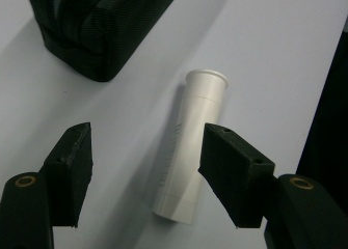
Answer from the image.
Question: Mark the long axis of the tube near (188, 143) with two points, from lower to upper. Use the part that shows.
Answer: (170, 219) and (206, 69)

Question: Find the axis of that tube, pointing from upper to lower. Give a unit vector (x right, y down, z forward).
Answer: [-0.23, 0.94, -0.26]

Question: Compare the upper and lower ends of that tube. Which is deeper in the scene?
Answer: Upper.

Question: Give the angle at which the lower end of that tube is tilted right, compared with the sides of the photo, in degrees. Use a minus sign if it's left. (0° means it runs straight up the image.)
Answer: -13

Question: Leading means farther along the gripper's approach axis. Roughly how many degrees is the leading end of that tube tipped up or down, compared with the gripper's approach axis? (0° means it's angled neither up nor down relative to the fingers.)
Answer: Up by 60 deg.

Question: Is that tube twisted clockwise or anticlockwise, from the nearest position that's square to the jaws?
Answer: Clockwise.

